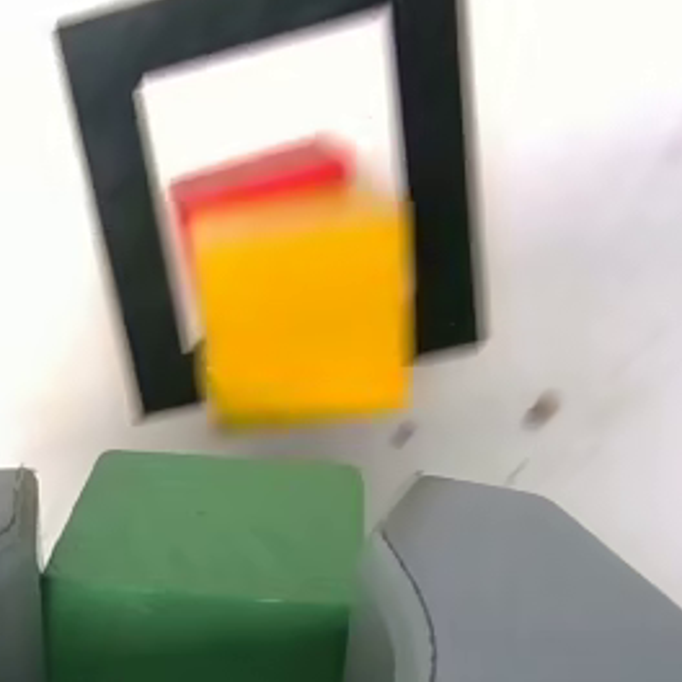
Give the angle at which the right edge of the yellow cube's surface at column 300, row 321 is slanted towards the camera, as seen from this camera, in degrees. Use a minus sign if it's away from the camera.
-6
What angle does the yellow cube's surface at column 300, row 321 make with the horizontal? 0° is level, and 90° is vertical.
3 degrees
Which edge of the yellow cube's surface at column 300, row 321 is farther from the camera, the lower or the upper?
Lower
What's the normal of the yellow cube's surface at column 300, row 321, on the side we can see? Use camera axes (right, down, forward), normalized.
x=0.14, y=0.28, z=-0.95
